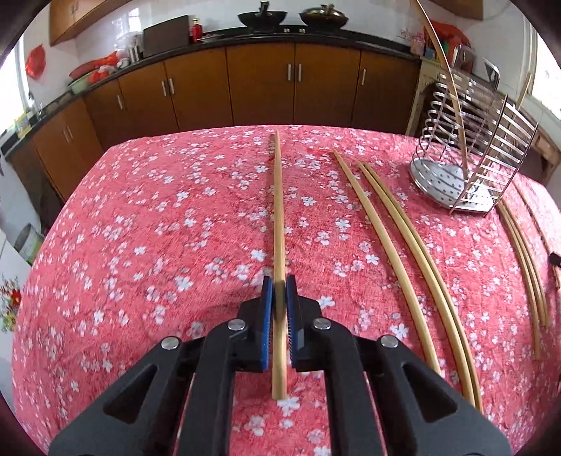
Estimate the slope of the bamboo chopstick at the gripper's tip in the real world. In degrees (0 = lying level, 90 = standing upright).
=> 1 degree
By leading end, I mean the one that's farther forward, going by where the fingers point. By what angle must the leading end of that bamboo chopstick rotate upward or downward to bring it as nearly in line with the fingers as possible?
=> turn it downward by 35 degrees
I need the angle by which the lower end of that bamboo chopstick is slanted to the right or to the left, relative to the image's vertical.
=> to the right by 1 degree
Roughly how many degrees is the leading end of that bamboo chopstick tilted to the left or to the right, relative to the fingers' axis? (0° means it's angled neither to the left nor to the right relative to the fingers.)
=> to the left by 1 degree
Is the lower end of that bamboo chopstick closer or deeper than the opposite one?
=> closer
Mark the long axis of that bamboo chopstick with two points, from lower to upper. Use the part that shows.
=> (x=280, y=399) and (x=277, y=131)
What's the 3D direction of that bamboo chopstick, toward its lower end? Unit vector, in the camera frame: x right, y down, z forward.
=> [0.01, 0.77, -0.64]
